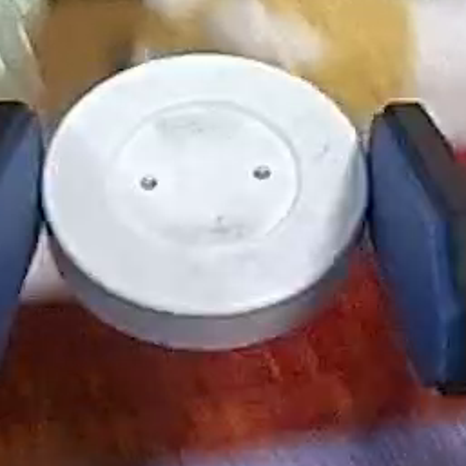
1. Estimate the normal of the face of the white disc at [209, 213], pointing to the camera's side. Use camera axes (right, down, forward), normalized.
[-0.06, -0.50, -0.87]
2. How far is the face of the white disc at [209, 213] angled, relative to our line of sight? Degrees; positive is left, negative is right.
5
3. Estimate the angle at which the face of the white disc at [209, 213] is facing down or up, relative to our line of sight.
up by 31 deg
